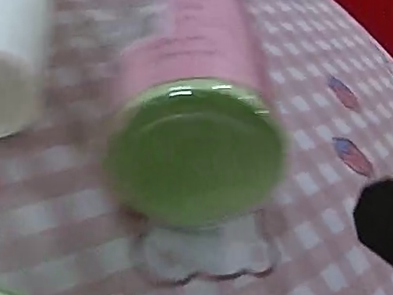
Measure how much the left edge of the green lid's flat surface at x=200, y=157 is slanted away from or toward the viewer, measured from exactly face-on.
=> 5 deg toward the viewer
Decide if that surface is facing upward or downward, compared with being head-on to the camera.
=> downward
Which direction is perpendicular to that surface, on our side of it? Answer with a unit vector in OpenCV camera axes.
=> (0.07, 0.67, -0.74)
